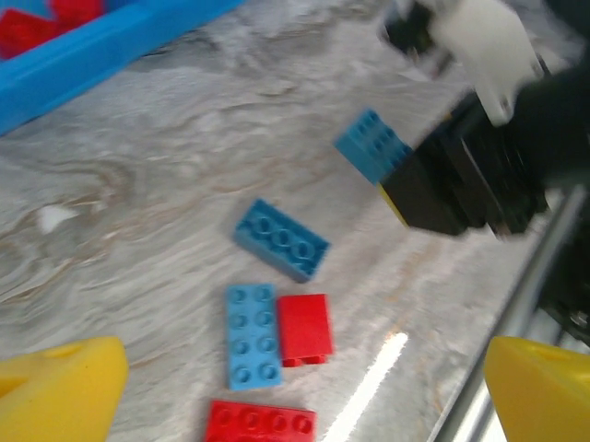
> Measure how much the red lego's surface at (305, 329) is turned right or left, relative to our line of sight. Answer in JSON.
{"direction": "right", "degrees": 16}
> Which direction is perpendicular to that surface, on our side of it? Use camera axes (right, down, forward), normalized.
(0.25, -0.36, -0.90)
